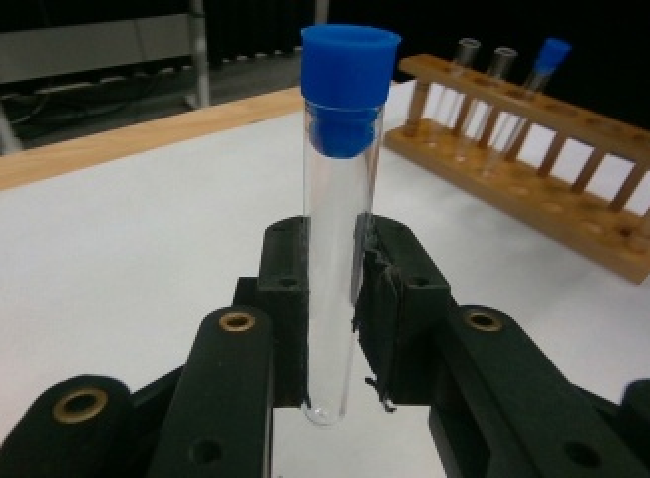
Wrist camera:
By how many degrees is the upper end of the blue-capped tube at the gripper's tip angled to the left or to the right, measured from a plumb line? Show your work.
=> Ends: upper x=350, y=25; lower x=324, y=425
Axis, lower to upper (right, down, forward): [0.04, -0.84, -0.55]
Up: [0.12, -0.76, -0.64]
Result: 5 degrees left
